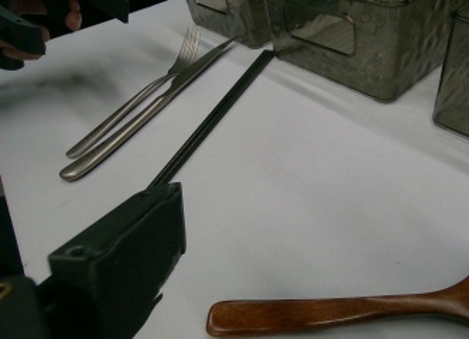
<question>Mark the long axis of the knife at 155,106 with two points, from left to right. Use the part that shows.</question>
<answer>69,183 and 232,37</answer>
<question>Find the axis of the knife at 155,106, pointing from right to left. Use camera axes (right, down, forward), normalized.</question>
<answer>x=-0.50, y=0.71, z=-0.50</answer>
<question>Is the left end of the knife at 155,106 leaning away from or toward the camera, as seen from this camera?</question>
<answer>Toward.</answer>
